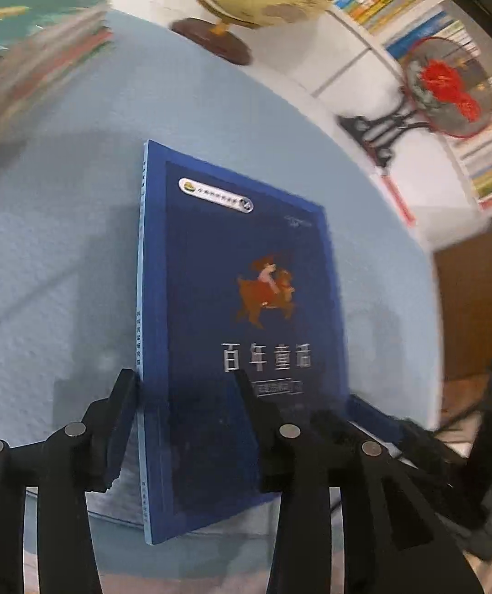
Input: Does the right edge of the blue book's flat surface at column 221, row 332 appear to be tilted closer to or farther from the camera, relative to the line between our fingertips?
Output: farther
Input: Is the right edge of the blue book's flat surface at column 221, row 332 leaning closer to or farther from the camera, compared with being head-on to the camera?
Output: farther
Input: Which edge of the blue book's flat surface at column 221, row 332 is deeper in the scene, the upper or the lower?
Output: upper
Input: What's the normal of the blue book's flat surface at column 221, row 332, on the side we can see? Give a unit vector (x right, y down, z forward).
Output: [0.61, -0.27, -0.75]
